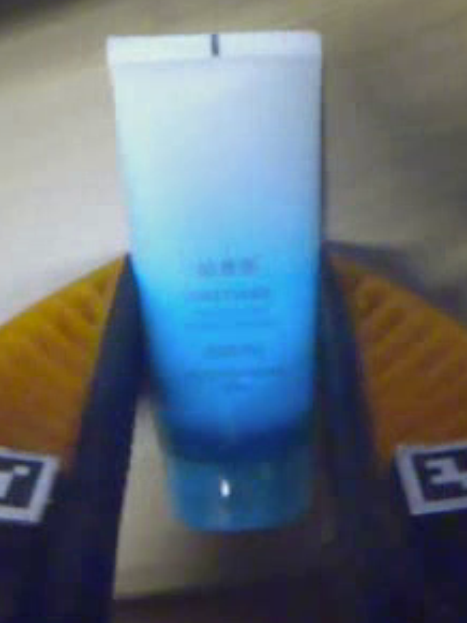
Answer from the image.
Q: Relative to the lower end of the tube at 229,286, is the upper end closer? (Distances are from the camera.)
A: Yes
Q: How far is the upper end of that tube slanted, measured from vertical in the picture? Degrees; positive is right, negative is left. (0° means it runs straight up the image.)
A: -3
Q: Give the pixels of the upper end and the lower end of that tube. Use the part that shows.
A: 218,33 and 243,533
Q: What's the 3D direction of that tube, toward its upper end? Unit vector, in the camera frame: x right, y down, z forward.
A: x=-0.04, y=-0.89, z=-0.45
